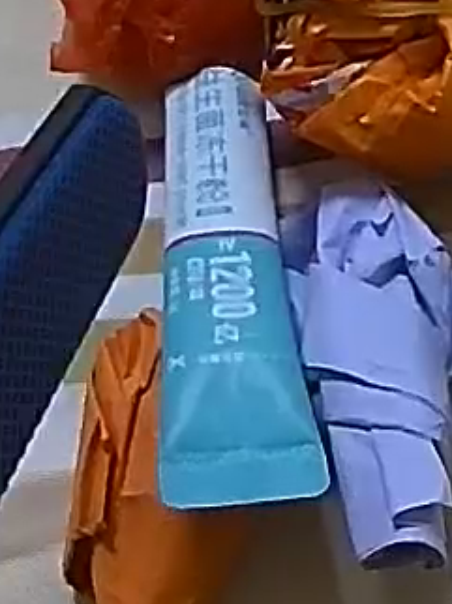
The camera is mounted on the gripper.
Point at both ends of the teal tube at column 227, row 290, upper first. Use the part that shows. column 217, row 68 and column 248, row 510
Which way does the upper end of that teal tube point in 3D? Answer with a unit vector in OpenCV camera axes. (-0.03, -0.76, 0.64)
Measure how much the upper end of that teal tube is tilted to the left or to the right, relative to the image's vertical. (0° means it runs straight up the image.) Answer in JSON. {"direction": "left", "degrees": 4}
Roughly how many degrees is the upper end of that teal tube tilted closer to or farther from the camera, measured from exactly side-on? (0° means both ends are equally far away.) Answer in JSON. {"direction": "farther", "degrees": 42}
